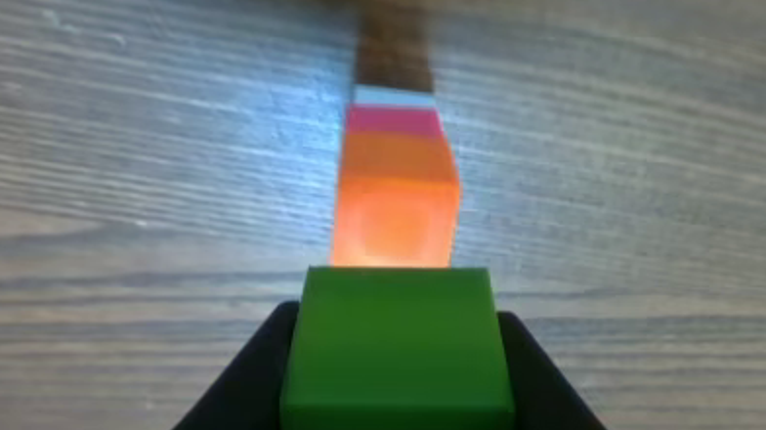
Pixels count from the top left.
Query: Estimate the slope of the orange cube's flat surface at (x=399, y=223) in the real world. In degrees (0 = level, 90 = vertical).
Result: 8 degrees
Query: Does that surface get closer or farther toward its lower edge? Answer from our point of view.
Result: Farther
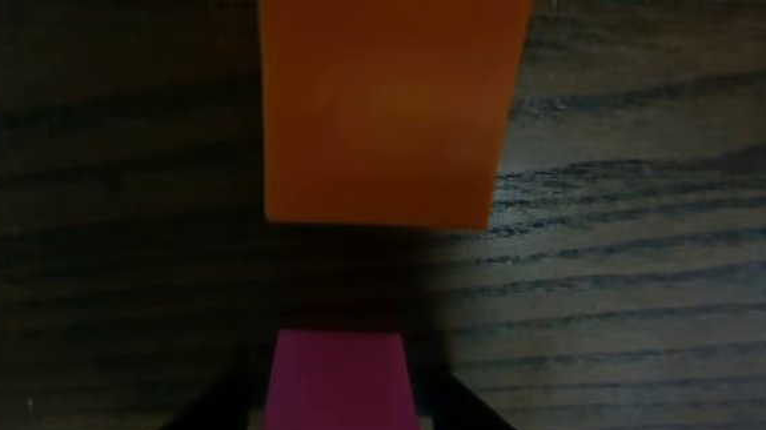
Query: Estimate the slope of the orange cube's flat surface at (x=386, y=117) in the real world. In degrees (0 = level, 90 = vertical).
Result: 1 degree
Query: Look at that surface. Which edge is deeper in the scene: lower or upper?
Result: The lower edge
